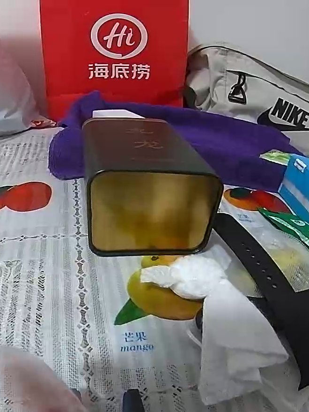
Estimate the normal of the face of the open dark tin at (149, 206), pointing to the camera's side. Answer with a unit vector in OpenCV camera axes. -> (0.21, 0.53, -0.82)
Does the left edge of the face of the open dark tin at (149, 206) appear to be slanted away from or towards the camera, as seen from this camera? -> Towards
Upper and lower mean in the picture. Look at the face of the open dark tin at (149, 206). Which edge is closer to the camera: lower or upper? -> Upper
